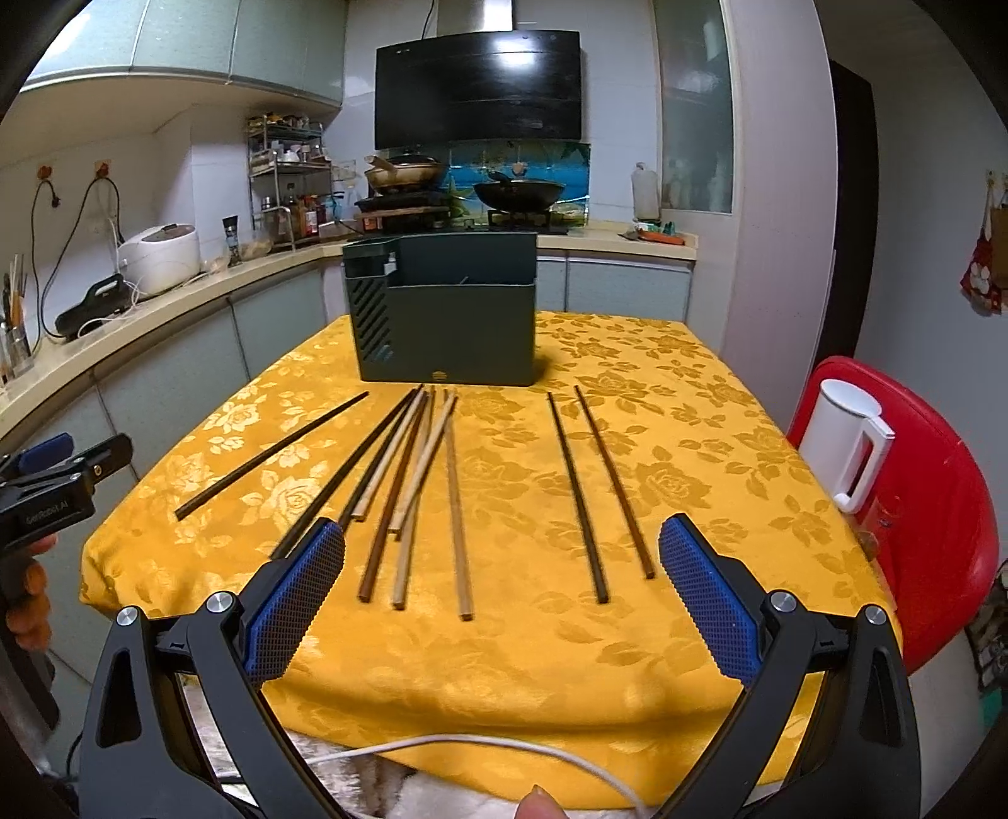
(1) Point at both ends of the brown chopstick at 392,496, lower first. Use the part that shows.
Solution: 362,601 and 427,391
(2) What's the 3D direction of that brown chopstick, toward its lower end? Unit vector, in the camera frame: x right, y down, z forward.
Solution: x=0.01, y=0.50, z=-0.87
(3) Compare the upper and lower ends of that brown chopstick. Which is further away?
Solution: Upper.
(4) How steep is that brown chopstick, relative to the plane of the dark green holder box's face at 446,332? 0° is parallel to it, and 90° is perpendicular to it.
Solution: 83°.
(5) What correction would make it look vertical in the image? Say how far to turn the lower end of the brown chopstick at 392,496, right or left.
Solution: Turn it 17° right.
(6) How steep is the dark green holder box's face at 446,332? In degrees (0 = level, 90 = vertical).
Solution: 88°.
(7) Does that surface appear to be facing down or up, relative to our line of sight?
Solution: Down.
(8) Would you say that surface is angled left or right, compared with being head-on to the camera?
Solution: Left.
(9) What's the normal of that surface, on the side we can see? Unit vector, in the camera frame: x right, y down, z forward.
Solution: x=-0.12, y=0.52, z=-0.85
